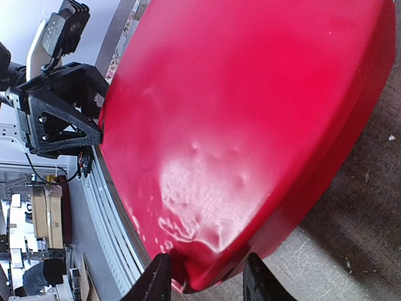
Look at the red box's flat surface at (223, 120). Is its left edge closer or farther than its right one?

farther

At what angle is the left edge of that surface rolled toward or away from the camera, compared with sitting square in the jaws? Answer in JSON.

{"direction": "away", "degrees": 43}

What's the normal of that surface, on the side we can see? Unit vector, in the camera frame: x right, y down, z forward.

(-0.70, -0.11, -0.71)

